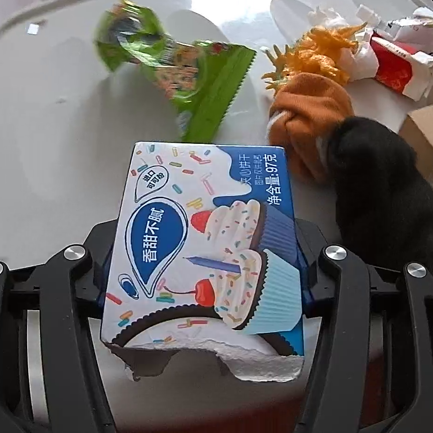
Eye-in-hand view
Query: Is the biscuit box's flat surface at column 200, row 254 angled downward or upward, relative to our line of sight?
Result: up
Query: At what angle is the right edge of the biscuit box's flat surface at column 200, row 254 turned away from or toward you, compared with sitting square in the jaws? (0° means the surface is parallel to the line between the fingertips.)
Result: 2° toward
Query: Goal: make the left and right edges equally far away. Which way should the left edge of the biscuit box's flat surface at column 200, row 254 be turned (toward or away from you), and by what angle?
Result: turn it 2° toward me
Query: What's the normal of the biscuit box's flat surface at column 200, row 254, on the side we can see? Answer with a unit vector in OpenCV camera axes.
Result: x=0.01, y=-0.42, z=-0.91
